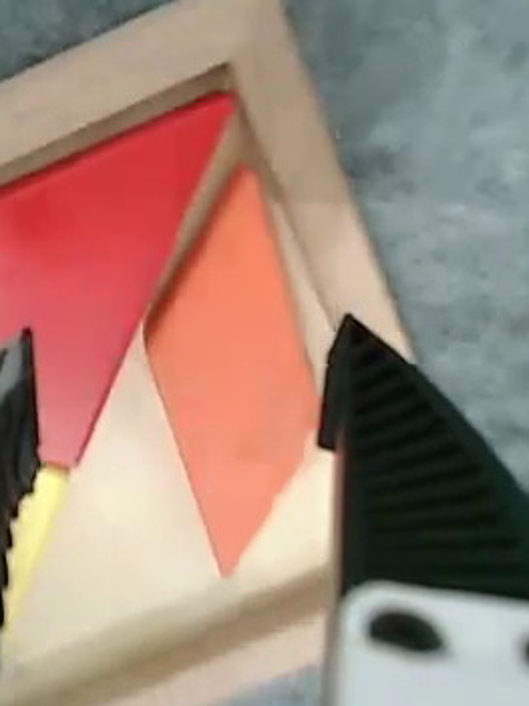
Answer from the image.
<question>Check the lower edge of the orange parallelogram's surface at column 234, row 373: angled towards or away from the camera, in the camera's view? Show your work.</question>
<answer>Normal (right, down, forward): [0.20, 0.41, -0.89]
Result: Away.</answer>
